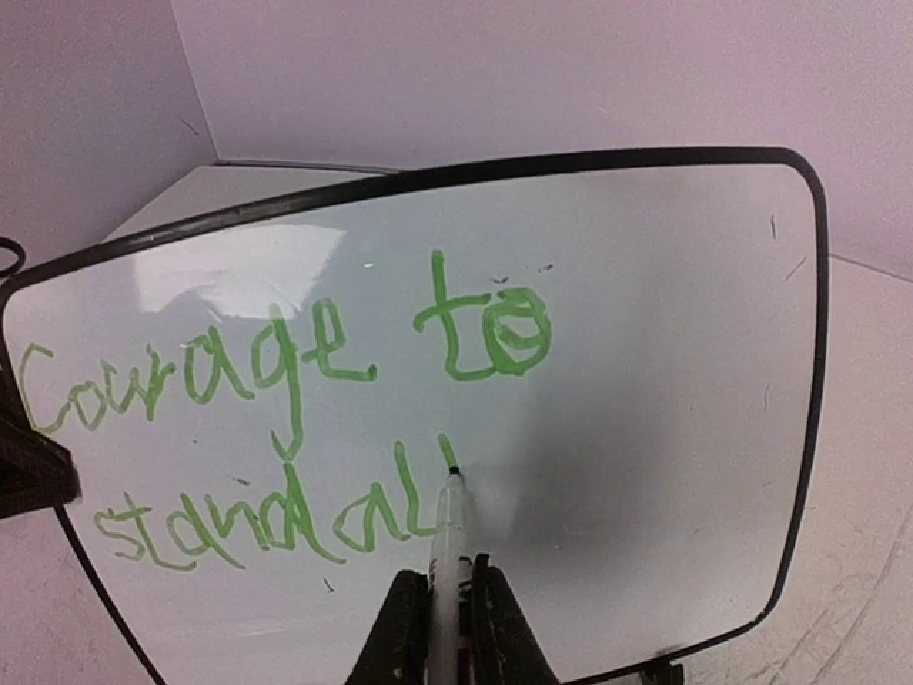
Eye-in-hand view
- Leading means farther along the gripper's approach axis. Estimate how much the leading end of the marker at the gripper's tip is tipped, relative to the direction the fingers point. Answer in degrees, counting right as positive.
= 1
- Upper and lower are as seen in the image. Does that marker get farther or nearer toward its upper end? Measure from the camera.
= Farther.
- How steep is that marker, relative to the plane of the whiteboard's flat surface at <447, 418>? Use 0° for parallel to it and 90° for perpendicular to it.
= 84 degrees.
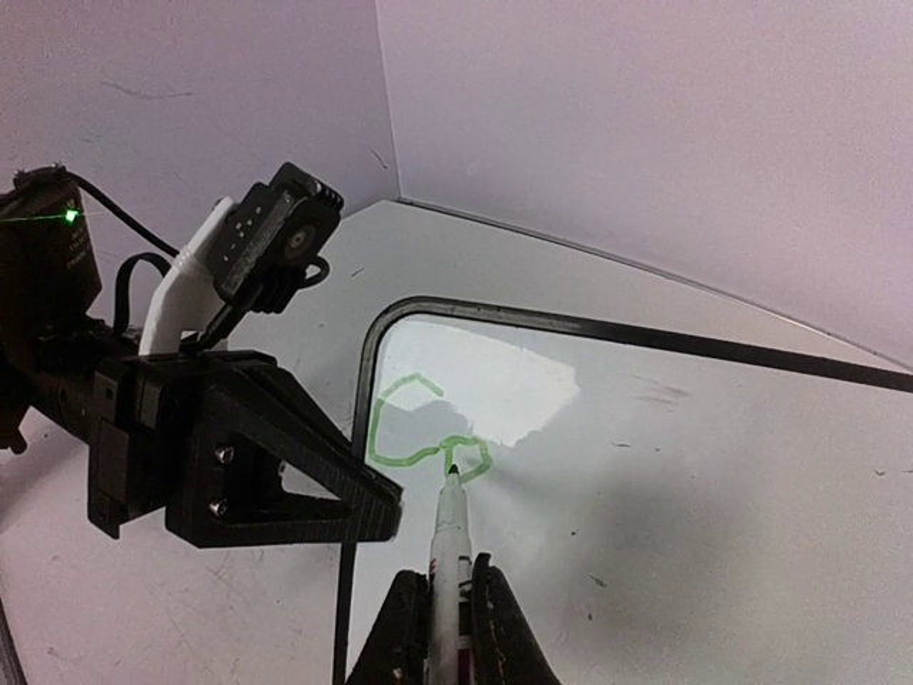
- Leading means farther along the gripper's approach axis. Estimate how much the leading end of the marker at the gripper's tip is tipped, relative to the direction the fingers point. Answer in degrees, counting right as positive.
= 1
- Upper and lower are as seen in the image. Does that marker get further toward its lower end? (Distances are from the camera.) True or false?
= False.
